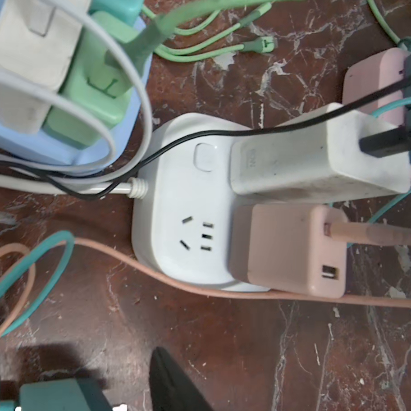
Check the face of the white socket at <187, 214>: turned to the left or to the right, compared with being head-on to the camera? Right
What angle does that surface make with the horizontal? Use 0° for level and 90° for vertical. 2 degrees
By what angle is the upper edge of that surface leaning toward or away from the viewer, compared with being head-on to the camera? 2 degrees away
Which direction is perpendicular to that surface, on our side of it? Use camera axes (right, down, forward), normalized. x=0.59, y=-0.06, z=-0.81
